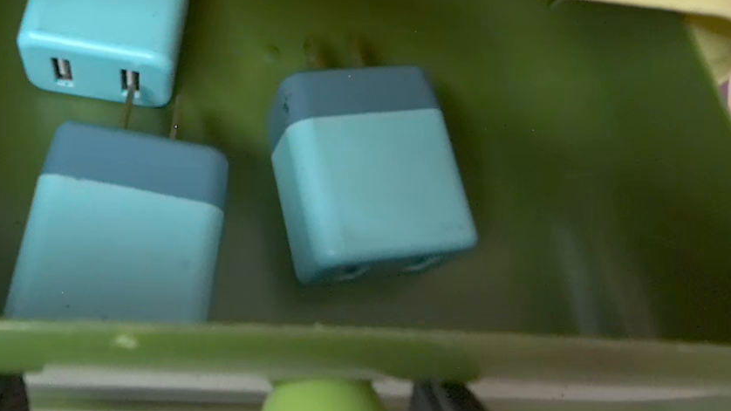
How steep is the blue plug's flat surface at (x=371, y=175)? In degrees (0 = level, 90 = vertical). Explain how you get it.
Normal (right, down, forward): (0.31, -0.34, -0.89)
Up: (0.34, -0.38, -0.86)
Result: 3°.

